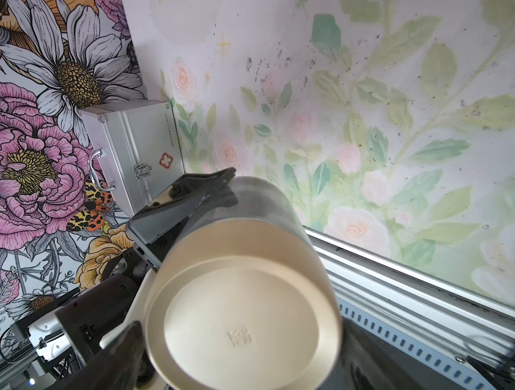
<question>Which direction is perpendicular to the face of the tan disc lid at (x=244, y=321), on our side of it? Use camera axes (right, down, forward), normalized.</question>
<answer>(0.03, 0.26, -0.96)</answer>
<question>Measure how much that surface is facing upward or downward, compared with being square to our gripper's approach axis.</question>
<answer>9 degrees up</answer>
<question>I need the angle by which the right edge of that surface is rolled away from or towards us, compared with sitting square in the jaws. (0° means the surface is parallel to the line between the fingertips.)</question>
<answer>2 degrees towards</answer>
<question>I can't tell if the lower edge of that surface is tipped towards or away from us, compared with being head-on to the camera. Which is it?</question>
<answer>away</answer>
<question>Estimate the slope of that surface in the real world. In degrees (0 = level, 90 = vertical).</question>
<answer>42 degrees</answer>
